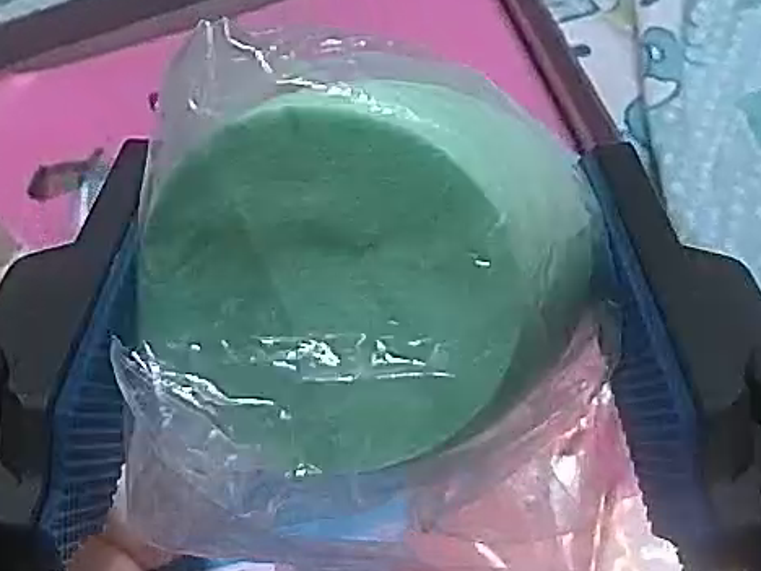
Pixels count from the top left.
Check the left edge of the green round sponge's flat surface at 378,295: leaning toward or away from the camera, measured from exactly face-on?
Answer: away
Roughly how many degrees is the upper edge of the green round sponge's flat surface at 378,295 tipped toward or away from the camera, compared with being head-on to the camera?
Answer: toward by 3 degrees
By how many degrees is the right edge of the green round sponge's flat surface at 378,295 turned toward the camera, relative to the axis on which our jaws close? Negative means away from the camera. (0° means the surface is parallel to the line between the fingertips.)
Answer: 13
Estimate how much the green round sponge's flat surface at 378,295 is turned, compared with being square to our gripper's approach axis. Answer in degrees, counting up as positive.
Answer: 34
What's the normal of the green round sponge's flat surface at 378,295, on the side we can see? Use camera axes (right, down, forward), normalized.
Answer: x=-0.24, y=0.04, z=-0.97
